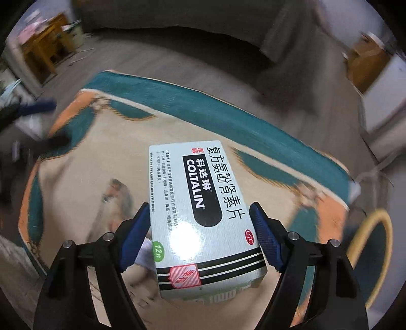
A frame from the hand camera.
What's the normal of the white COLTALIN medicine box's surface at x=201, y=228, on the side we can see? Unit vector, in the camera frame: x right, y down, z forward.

(0.11, -0.63, -0.77)

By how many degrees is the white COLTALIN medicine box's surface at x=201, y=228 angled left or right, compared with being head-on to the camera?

6° right.

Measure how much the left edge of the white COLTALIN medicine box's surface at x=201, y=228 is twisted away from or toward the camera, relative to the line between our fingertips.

6° toward.

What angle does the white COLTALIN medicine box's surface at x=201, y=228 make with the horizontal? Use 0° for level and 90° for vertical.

25°.

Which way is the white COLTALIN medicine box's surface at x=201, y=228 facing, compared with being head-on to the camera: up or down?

Up.

